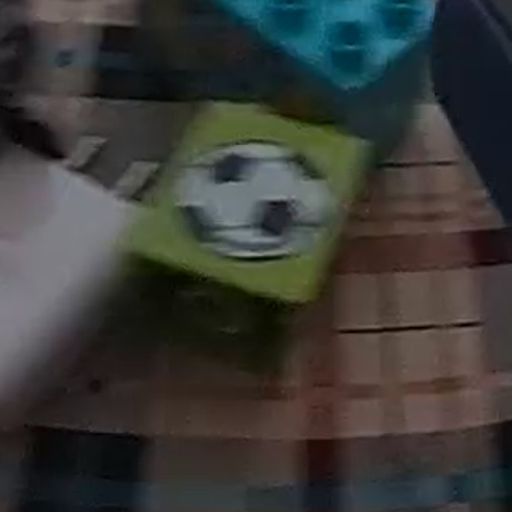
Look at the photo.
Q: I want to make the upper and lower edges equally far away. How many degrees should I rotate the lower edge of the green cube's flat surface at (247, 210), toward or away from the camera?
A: Turn it 35° away from the camera.
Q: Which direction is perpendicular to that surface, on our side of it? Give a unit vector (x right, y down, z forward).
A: [0.09, -0.53, -0.84]
